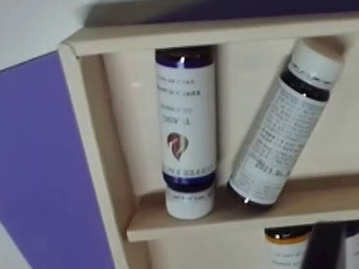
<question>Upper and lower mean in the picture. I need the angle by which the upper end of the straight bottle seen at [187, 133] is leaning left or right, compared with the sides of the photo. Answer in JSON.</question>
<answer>{"direction": "left", "degrees": 2}</answer>
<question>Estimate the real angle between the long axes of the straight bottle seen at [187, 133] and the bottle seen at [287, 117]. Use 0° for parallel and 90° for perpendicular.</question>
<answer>23 deg</answer>
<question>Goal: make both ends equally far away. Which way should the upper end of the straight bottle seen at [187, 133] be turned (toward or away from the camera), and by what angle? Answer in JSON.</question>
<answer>{"turn": "away", "degrees": 24}</answer>
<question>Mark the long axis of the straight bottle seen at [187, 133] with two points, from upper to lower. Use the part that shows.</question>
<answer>[184, 45] and [189, 219]</answer>
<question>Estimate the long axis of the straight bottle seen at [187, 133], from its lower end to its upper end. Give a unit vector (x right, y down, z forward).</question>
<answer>(-0.02, -0.91, -0.40)</answer>
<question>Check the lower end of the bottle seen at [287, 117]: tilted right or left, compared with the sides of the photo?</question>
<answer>Left</answer>
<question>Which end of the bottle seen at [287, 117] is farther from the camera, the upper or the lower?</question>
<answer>The lower end</answer>
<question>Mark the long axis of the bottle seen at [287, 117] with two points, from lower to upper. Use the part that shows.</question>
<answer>[245, 204] and [328, 31]</answer>
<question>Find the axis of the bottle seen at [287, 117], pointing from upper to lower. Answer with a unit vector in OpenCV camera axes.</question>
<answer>(-0.36, 0.86, 0.35)</answer>
